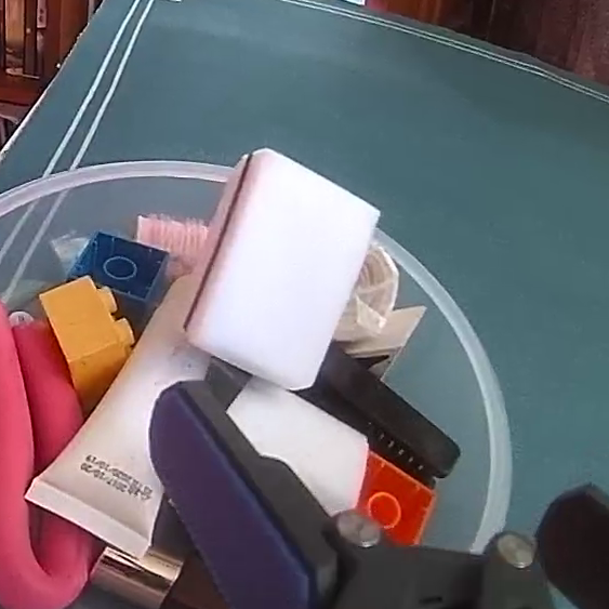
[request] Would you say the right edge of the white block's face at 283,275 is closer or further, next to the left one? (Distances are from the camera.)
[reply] further
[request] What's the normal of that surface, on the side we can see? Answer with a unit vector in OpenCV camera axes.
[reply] x=0.44, y=0.16, z=-0.89
